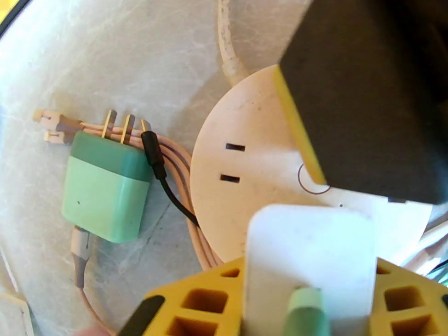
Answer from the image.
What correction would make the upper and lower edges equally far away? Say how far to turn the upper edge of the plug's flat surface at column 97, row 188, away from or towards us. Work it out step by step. Normal (right, down, forward): x=-0.20, y=-0.10, z=-0.98
Result: turn it 3 deg towards us
